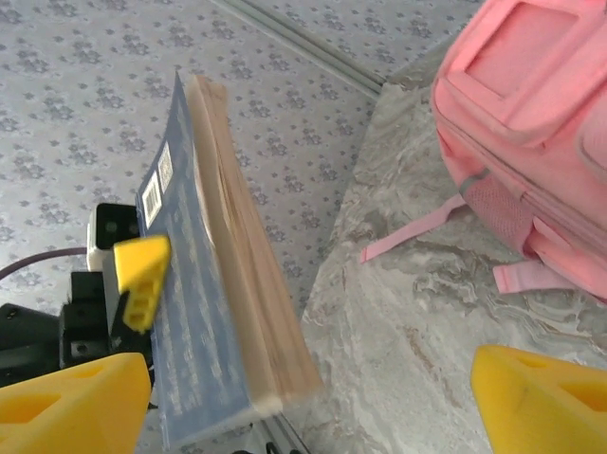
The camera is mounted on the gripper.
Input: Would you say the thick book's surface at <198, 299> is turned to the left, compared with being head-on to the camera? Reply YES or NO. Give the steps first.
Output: Normal (right, down, forward): x=-0.79, y=-0.05, z=-0.61
Result: YES
